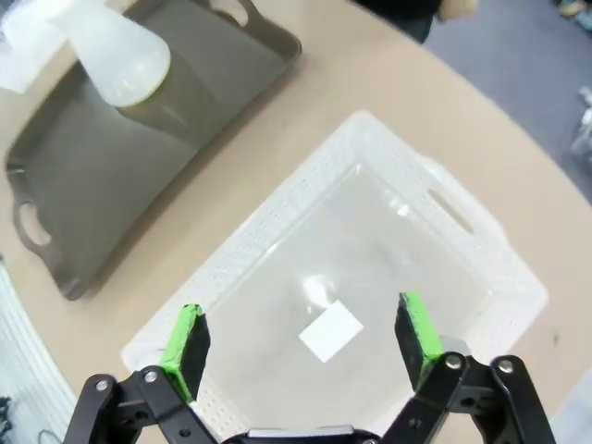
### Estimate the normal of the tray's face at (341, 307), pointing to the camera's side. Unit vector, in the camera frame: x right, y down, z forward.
x=-0.14, y=-0.14, z=-0.98

